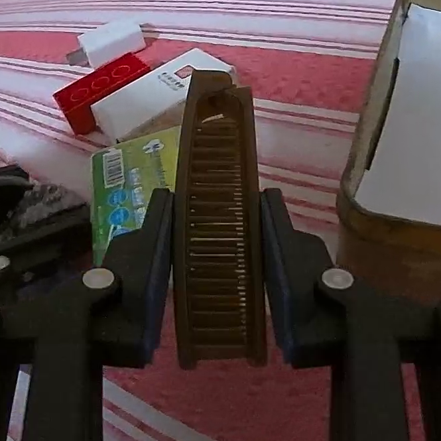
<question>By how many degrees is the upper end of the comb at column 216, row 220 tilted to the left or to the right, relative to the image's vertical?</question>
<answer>0°</answer>
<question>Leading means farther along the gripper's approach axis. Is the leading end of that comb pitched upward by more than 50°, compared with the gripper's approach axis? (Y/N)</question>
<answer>N</answer>
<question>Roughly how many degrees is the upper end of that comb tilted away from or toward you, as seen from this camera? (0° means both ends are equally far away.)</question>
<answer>away from me by 27°</answer>
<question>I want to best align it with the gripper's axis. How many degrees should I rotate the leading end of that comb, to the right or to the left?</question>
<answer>0°</answer>
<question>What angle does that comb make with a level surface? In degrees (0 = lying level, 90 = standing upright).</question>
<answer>12°</answer>
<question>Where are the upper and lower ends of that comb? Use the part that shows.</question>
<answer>column 215, row 70 and column 217, row 368</answer>
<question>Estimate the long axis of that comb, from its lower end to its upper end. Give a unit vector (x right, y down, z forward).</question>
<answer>(-0.01, -0.92, 0.39)</answer>
